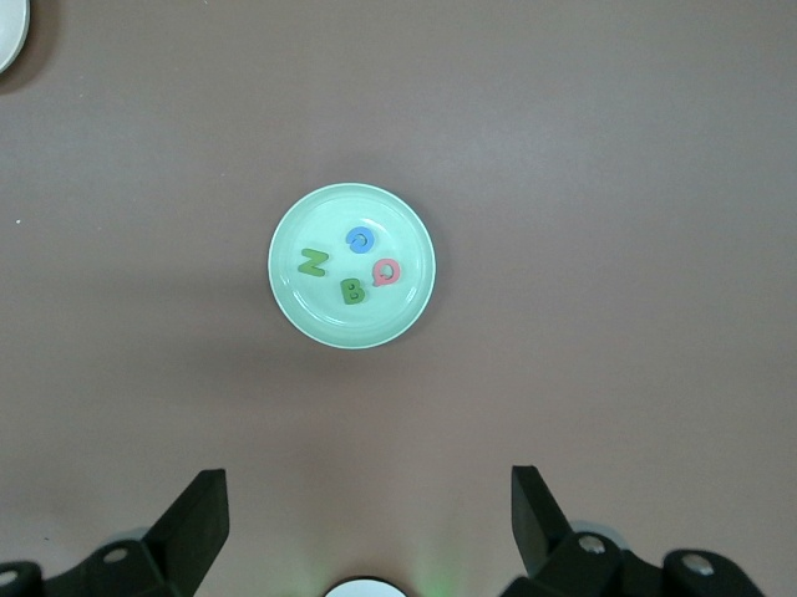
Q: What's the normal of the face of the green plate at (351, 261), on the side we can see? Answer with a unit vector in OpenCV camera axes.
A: [-0.02, 0.17, -0.99]
